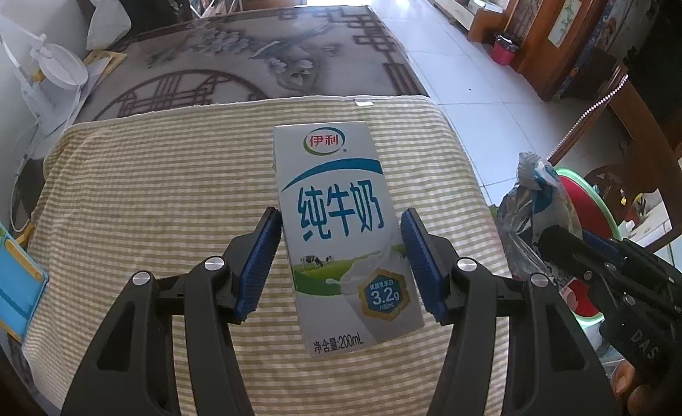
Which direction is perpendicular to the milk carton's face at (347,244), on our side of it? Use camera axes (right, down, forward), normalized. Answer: x=0.17, y=-0.27, z=-0.95
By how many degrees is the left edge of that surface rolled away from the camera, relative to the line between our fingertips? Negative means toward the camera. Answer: -9
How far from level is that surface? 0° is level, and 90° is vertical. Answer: 9°
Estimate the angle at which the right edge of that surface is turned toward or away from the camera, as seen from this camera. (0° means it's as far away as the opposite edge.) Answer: Away by 11°
